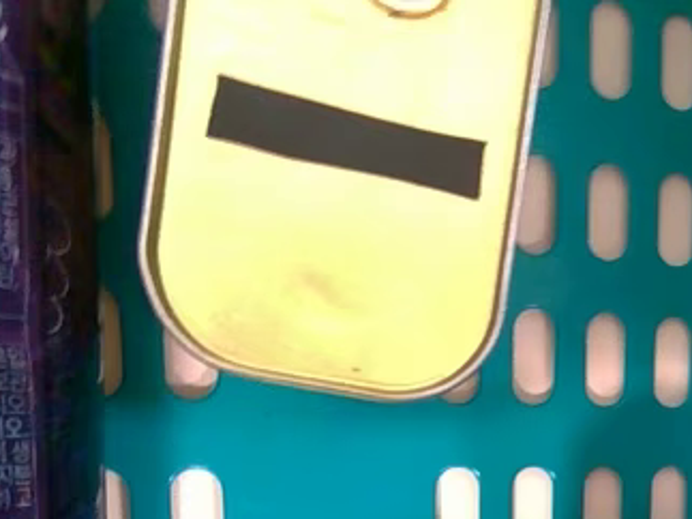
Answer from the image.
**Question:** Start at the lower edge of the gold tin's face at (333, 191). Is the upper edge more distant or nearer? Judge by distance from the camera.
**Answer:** More distant

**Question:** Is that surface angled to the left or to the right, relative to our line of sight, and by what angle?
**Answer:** 4° right

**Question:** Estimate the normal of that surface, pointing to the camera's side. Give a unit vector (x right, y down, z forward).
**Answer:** x=0.07, y=-0.13, z=-0.99

